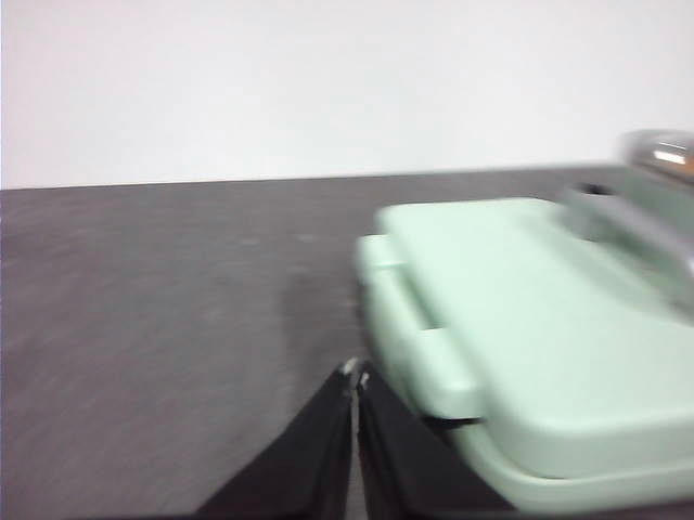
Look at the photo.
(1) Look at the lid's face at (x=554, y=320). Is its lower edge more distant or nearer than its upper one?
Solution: Nearer.
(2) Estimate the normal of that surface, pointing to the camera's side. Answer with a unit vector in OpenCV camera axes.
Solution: [0.00, -0.87, -0.49]
